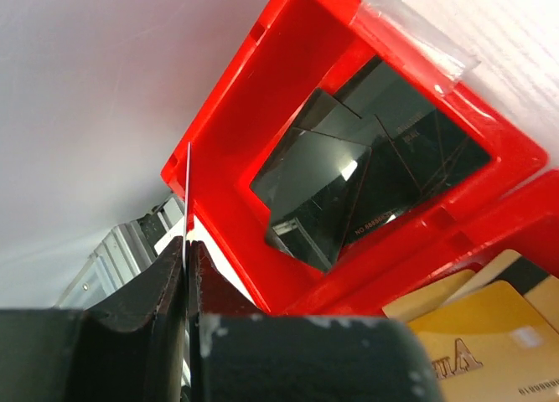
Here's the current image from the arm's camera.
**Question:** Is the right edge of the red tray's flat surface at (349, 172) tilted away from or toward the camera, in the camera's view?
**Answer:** toward

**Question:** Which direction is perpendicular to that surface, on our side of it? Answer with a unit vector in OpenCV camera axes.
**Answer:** [-0.52, 0.11, -0.85]

